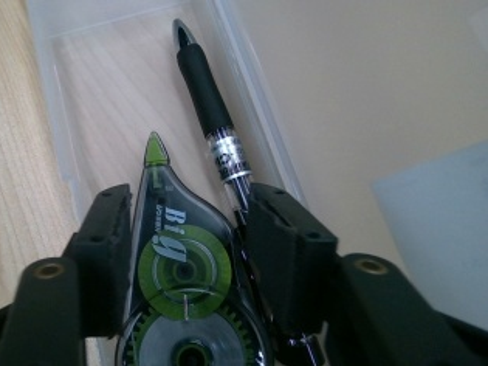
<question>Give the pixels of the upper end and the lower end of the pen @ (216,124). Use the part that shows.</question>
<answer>(176,19) and (252,222)</answer>
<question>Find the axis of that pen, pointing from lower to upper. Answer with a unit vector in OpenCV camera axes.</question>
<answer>x=-0.34, y=-0.92, z=0.19</answer>
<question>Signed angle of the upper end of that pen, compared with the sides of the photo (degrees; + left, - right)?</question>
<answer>20</answer>
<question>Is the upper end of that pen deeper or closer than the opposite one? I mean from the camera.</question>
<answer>Deeper</answer>
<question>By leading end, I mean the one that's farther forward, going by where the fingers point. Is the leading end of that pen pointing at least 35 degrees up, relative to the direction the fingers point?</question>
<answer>Yes</answer>
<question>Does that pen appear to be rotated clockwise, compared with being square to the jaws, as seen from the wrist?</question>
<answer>No</answer>
